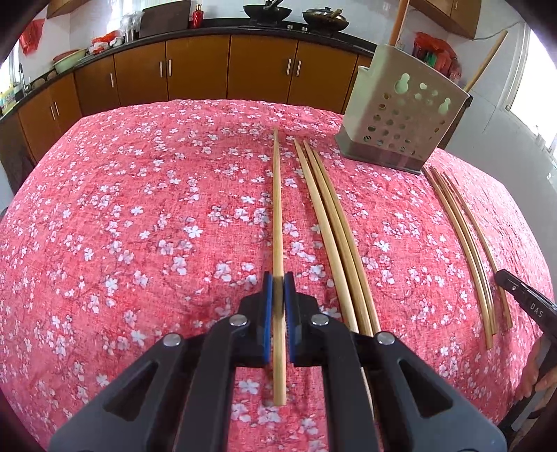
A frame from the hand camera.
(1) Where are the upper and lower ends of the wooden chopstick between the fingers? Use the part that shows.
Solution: column 275, row 128 and column 280, row 405
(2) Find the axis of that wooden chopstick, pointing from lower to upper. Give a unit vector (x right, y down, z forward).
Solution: (-0.02, -0.79, 0.62)
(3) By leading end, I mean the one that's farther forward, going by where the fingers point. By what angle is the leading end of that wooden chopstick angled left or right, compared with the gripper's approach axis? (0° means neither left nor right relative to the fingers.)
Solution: Left by 1°
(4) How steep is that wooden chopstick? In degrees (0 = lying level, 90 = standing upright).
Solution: 1°
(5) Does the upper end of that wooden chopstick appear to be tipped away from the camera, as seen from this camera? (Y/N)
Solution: Y
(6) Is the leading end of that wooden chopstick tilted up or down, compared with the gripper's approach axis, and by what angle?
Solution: Up by 37°
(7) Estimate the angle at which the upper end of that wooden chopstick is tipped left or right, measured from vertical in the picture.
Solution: Left by 1°
